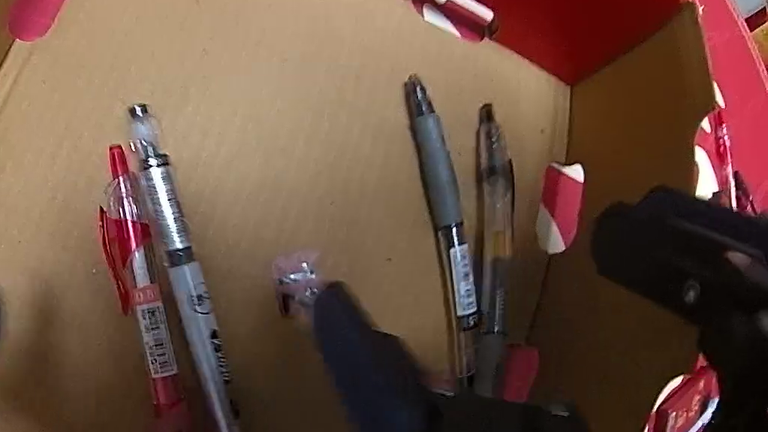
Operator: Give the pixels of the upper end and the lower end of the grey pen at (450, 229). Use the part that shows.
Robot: (409, 76) and (469, 387)
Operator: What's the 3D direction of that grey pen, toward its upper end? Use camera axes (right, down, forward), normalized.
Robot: [-0.23, -0.97, -0.01]
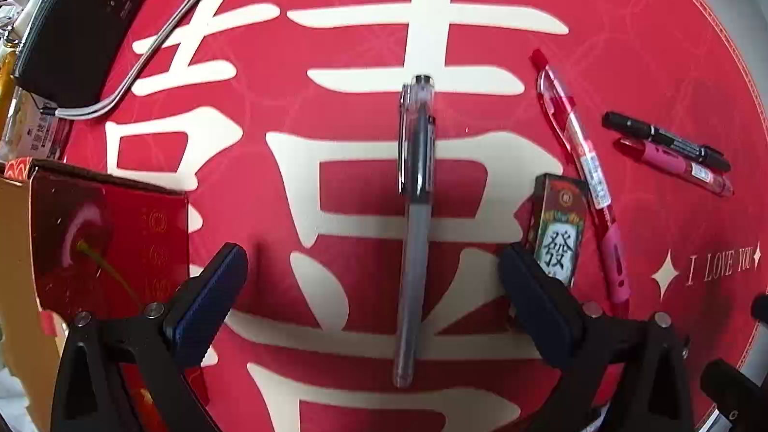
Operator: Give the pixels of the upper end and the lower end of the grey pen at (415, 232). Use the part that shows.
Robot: (417, 75) and (403, 387)
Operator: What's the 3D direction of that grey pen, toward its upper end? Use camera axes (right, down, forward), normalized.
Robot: [0.04, -1.00, -0.02]
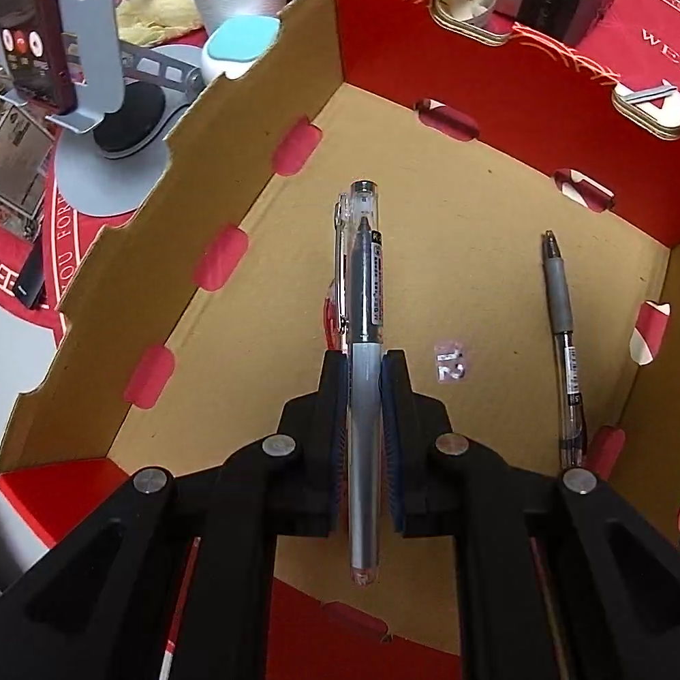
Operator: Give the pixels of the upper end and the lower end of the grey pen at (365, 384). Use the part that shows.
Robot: (365, 180) and (364, 585)
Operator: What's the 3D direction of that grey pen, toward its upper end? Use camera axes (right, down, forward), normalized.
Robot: [0.01, -0.99, 0.13]
